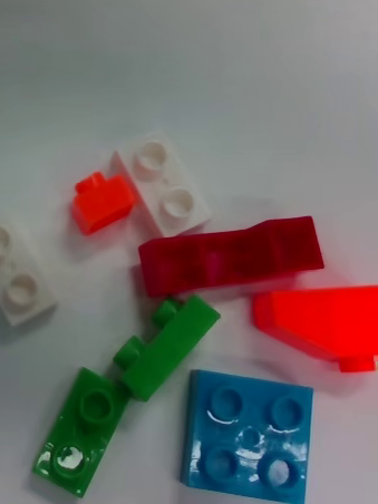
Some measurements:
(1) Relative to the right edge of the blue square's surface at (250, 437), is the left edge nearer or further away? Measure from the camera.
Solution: Nearer.
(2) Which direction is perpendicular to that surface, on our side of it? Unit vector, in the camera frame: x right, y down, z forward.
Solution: x=0.16, y=-0.20, z=-0.97
